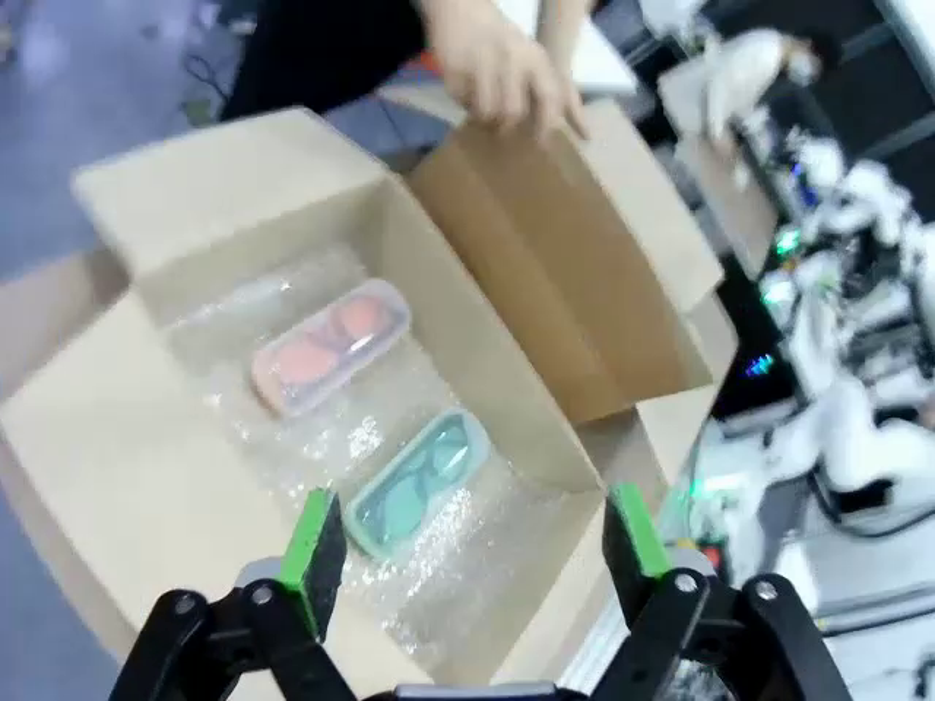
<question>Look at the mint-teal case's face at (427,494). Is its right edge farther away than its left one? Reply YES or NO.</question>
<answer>YES</answer>
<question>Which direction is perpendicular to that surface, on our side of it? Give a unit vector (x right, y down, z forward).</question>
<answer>(0.63, -0.21, -0.75)</answer>
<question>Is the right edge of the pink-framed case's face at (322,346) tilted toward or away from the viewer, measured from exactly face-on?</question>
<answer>away from the viewer</answer>
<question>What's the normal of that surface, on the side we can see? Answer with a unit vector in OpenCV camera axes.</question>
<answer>(0.59, -0.20, -0.78)</answer>
